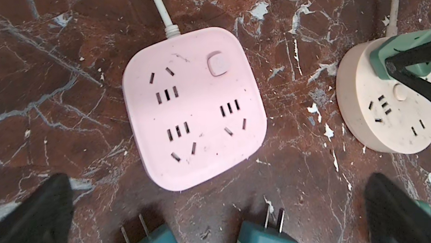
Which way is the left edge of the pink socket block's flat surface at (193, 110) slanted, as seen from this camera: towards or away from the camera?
Towards.
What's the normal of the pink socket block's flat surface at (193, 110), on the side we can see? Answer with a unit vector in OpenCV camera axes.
(0.30, 0.00, -0.95)
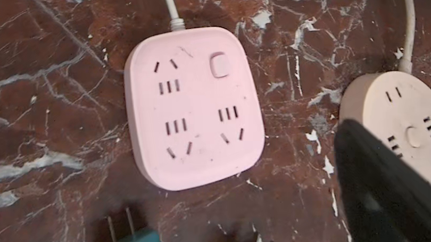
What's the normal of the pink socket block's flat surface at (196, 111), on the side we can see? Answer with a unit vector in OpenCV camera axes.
(0.41, -0.02, -0.91)
